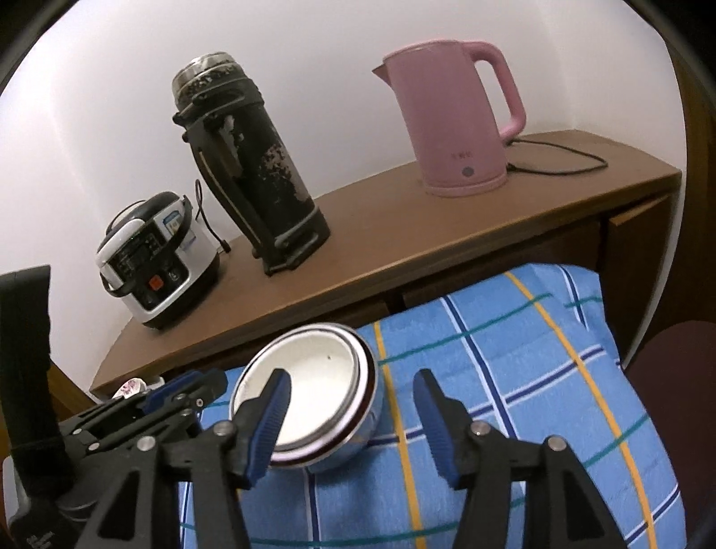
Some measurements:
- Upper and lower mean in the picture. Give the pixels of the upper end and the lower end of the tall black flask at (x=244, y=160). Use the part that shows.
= (x=189, y=62) and (x=304, y=262)
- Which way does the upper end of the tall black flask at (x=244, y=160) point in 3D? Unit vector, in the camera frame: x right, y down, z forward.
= (-0.37, -0.76, -0.54)
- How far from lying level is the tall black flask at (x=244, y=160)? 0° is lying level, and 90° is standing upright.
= 89 deg.
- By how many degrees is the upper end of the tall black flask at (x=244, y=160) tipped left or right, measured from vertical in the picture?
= Left by 30 deg.
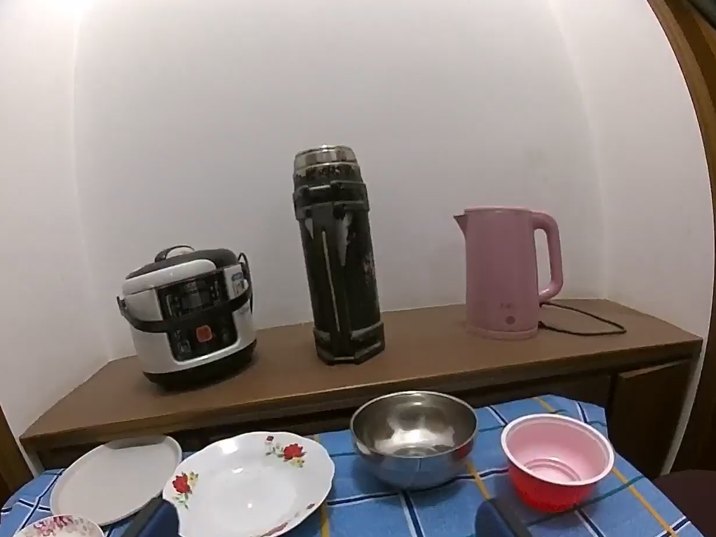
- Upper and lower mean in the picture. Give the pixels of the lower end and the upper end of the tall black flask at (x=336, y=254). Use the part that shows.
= (x=350, y=364) and (x=321, y=146)
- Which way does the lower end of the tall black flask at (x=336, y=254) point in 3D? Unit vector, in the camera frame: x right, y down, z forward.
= (0.11, 0.99, 0.08)
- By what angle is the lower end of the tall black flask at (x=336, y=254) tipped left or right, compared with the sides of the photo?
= Right by 7 deg.
